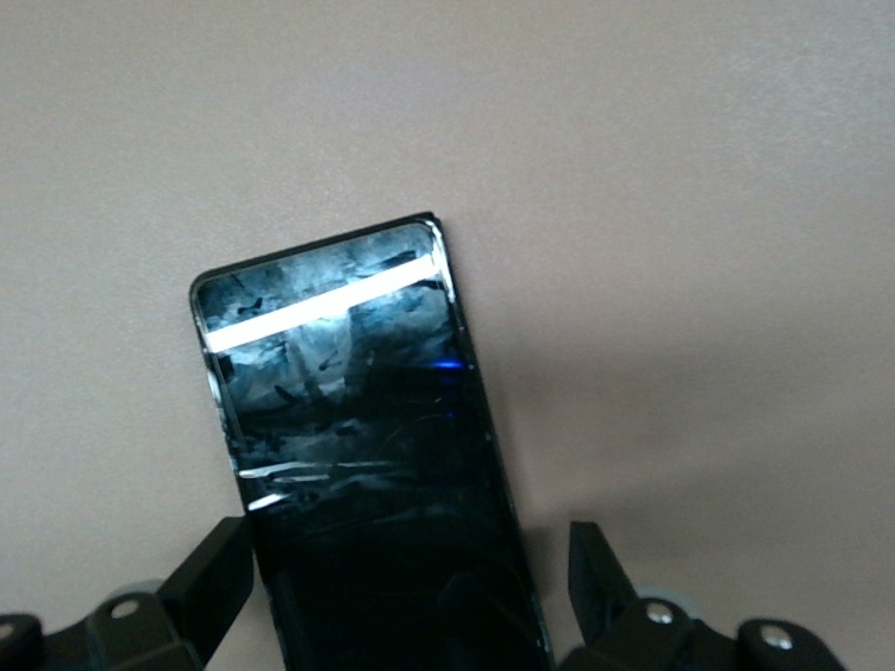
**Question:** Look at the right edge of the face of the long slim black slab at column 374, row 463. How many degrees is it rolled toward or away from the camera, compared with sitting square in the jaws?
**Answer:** 0°

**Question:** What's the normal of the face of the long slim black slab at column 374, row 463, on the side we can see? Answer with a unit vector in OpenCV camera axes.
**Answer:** (0.00, 0.01, -1.00)

